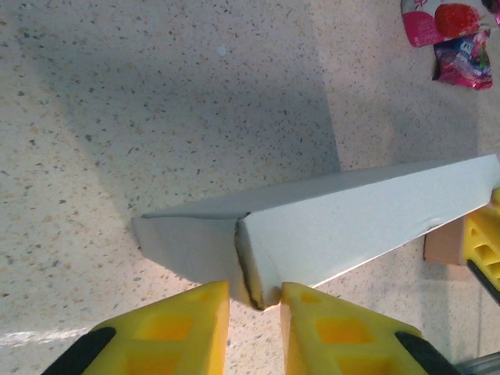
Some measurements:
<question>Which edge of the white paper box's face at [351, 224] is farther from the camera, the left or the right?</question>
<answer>right</answer>
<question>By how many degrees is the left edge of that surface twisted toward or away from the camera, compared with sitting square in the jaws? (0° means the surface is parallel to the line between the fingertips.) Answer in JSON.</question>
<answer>{"direction": "toward", "degrees": 32}</answer>
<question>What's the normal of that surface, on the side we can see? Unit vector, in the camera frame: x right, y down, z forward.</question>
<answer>x=0.51, y=-0.12, z=-0.85</answer>
